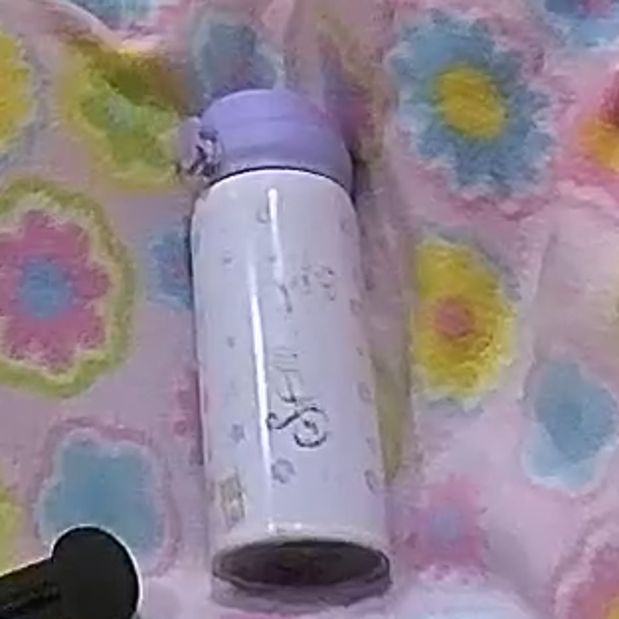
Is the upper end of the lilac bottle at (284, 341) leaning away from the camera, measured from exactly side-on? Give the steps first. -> Ends: upper (261, 90); lower (302, 594)
Axis, lower to upper (right, down, forward): (-0.06, -0.89, 0.46)
Result: yes
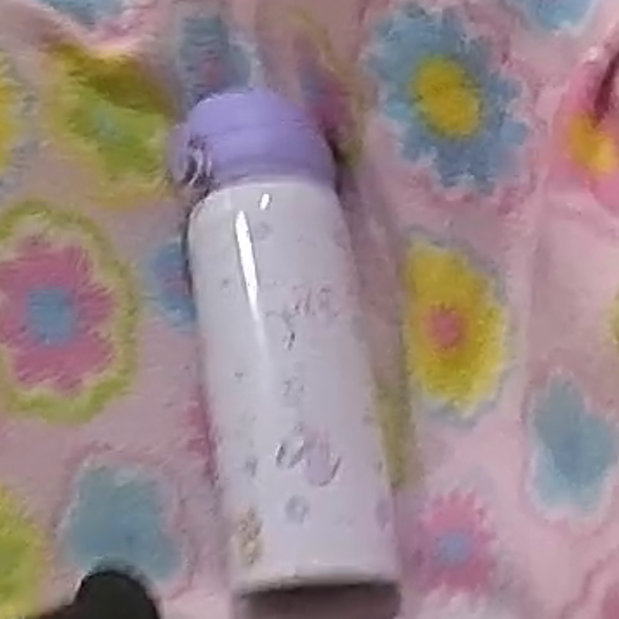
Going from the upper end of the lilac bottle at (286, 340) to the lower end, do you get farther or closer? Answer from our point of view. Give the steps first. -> Ends: lower (317, 594); upper (240, 89)
Axis, upper to lower (right, down, forward): (0.13, 0.92, -0.38)
Result: closer
